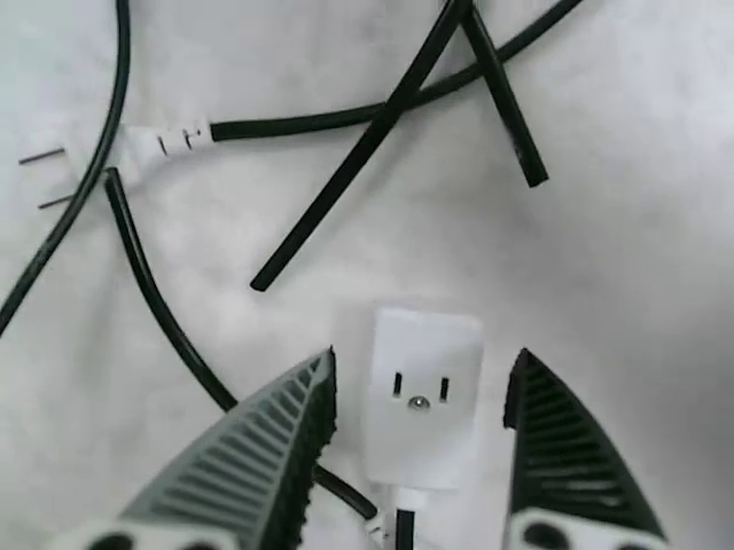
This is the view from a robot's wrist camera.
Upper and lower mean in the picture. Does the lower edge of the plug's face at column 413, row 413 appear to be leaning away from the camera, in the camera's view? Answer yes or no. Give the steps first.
Normal (right, down, forward): x=-0.05, y=0.18, z=-0.98
Result: Yes.
